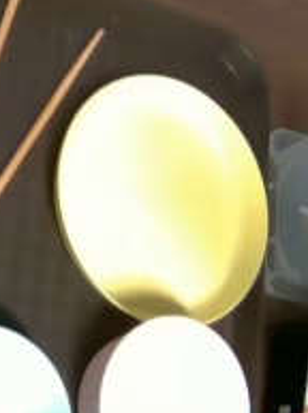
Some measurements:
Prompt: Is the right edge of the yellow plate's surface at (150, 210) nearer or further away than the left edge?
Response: further away

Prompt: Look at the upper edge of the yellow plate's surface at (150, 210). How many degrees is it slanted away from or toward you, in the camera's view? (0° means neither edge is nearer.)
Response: 16° away from me

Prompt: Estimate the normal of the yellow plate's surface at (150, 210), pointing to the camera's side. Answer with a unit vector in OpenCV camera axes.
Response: (0.59, -0.22, -0.77)

